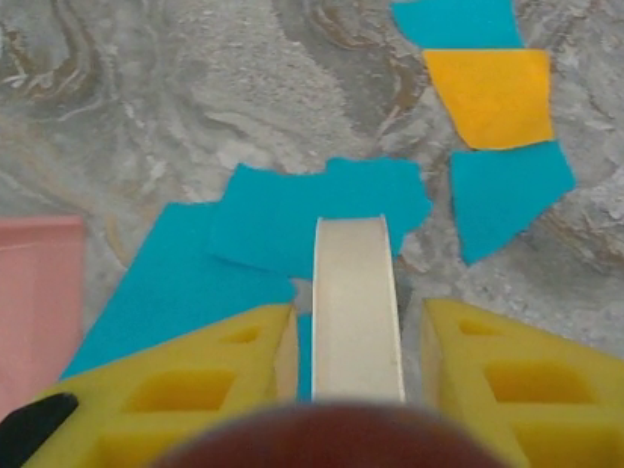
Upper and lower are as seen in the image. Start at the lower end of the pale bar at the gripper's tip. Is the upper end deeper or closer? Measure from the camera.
deeper
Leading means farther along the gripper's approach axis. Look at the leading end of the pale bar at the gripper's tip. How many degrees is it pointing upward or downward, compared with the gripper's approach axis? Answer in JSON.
{"direction": "up", "degrees": 9}
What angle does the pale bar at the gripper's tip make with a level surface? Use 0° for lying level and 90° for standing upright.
30°
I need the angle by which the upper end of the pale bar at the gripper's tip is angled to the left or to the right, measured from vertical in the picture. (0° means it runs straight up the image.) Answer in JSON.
{"direction": "left", "degrees": 5}
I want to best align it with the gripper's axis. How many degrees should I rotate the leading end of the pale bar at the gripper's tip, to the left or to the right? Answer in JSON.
{"turn": "right", "degrees": 3}
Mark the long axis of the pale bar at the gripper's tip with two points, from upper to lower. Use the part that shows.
column 349, row 216 and column 364, row 406
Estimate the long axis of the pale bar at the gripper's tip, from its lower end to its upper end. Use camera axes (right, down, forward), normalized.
[-0.01, -0.73, 0.69]
